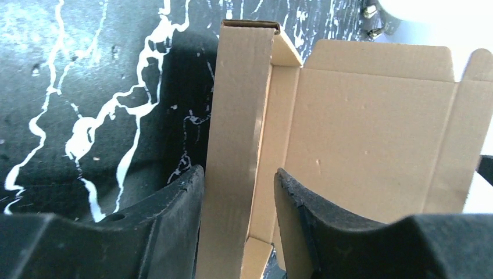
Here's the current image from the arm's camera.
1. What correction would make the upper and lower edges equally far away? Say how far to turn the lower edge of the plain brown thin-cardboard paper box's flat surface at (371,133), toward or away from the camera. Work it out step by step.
Normal (right, down, forward): (-0.35, 0.16, -0.92)
Result: turn it toward the camera by 8°
